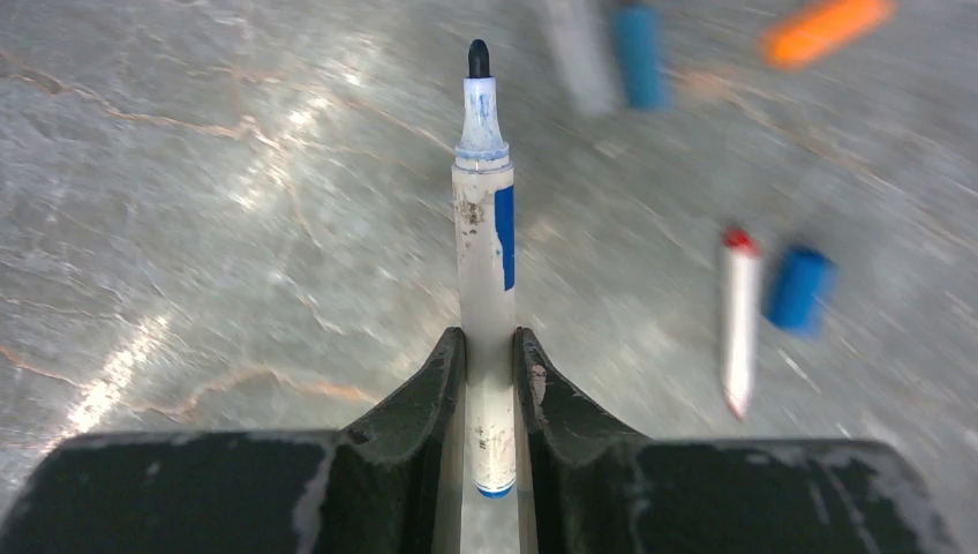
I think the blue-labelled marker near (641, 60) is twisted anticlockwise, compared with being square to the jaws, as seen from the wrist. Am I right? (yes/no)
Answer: yes
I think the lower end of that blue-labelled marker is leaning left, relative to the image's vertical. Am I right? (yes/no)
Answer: no
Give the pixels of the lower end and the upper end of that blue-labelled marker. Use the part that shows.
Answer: (651, 112) and (630, 4)
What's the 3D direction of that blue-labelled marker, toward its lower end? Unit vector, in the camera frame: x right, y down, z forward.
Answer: (0.31, 0.87, 0.39)
